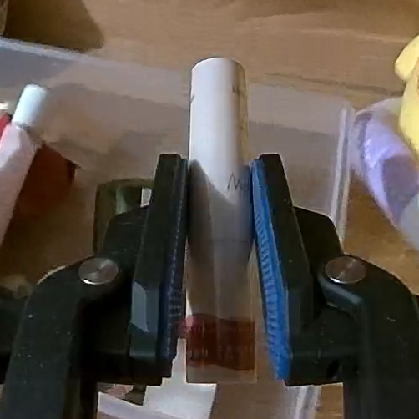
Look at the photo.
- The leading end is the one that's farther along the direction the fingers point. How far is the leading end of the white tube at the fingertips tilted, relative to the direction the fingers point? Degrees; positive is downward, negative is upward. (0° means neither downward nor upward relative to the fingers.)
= -38
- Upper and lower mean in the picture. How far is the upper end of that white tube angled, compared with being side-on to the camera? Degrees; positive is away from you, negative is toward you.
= 19
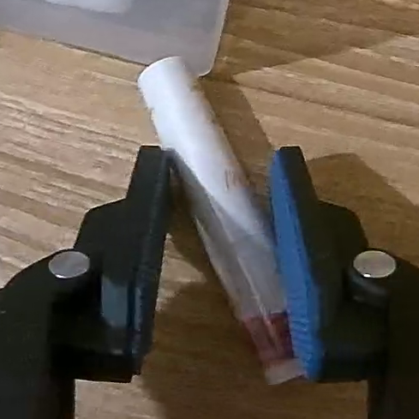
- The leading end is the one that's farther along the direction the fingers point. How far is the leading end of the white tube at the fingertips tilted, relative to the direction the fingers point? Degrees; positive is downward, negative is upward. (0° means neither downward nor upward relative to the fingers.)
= -39
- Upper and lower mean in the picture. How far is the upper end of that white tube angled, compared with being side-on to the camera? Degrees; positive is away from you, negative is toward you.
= 17
